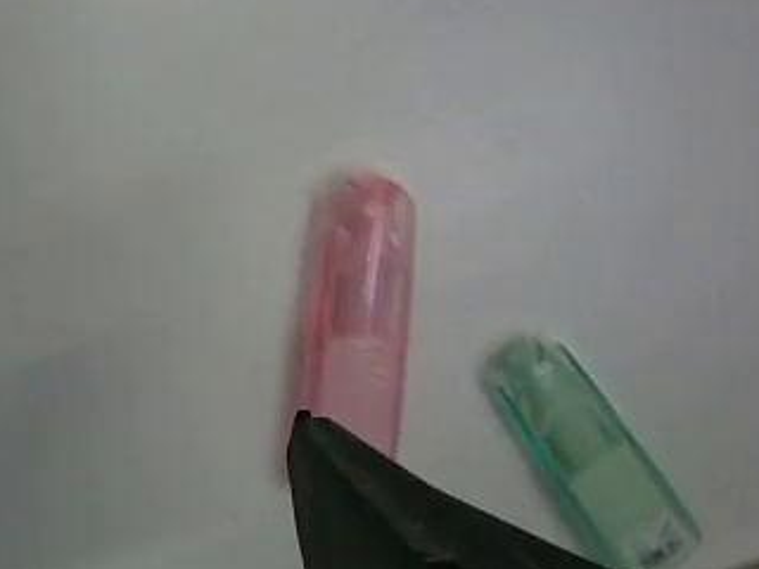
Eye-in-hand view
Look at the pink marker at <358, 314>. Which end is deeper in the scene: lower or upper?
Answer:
The lower end.
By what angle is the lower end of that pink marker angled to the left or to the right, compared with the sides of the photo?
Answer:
To the left by 3 deg.
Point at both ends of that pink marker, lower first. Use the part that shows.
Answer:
<350, 453> and <366, 174>
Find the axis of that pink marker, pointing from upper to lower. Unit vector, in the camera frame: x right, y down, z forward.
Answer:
[-0.05, 0.96, 0.27]
